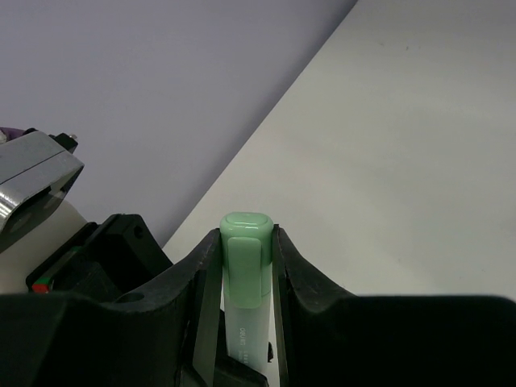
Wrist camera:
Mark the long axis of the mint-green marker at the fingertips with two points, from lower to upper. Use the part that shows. (247, 373) and (248, 213)
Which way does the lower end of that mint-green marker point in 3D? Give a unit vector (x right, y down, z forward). x=-0.02, y=0.86, z=0.51
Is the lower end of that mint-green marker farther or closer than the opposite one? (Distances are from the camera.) Farther.
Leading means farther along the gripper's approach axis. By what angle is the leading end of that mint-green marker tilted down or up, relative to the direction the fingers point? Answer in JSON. {"direction": "up", "degrees": 71}
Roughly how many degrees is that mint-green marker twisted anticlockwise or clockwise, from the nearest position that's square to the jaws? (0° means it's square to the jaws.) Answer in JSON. {"direction": "clockwise", "degrees": 3}
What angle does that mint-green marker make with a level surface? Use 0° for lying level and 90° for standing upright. 47 deg.
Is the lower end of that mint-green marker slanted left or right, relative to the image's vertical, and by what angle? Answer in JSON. {"direction": "left", "degrees": 1}
